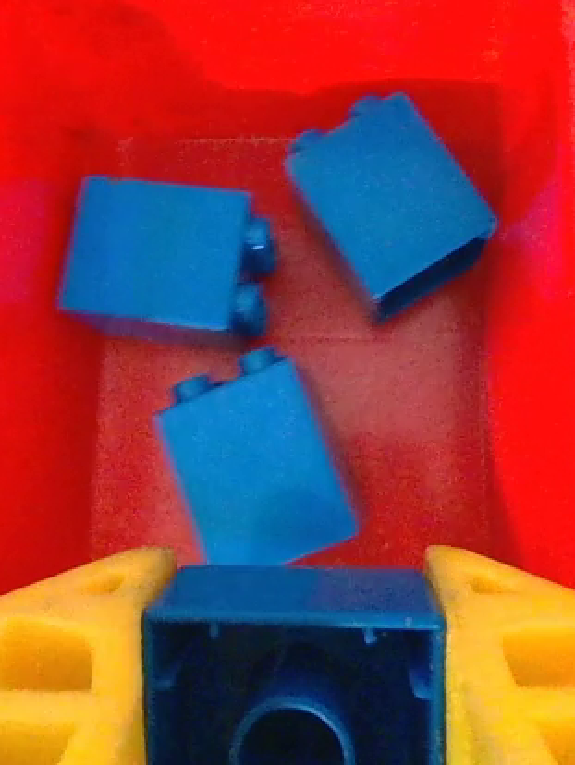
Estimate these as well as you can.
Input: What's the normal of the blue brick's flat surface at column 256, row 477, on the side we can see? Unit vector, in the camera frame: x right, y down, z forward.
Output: (-0.16, -0.11, -0.98)
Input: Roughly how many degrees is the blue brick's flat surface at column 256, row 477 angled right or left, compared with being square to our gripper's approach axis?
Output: 10° left
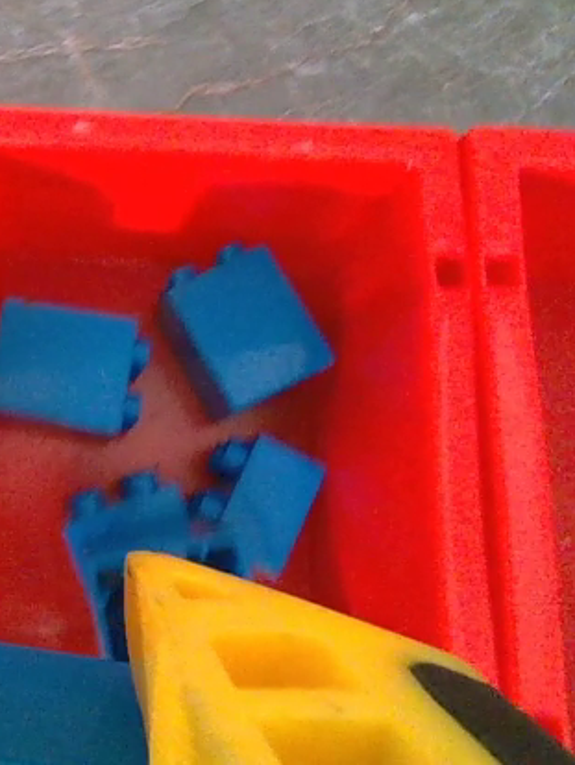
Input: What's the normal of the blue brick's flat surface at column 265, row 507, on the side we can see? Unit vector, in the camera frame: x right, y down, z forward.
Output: (0.31, -0.17, -0.93)
